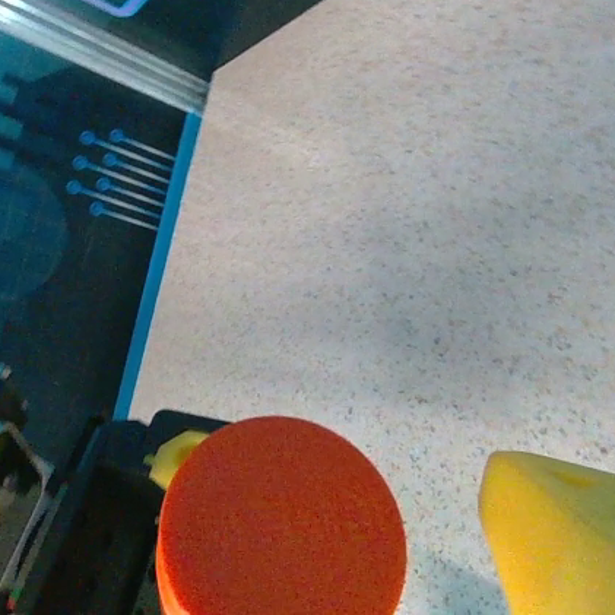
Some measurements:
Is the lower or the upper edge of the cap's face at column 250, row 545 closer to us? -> the lower edge
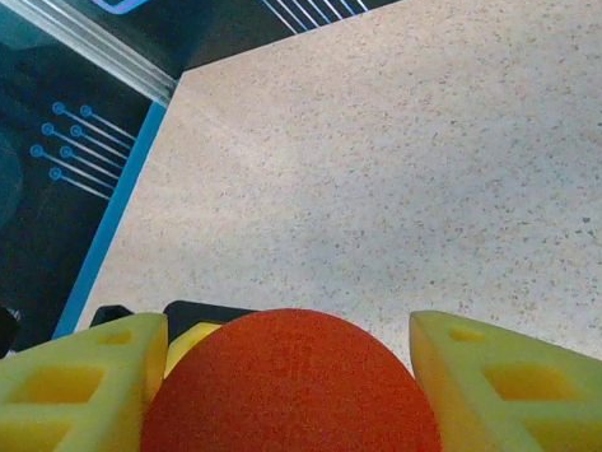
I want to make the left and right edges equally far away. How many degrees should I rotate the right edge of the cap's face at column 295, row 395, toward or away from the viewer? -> turn it 3° away from the viewer
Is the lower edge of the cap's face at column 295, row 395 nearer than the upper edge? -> yep
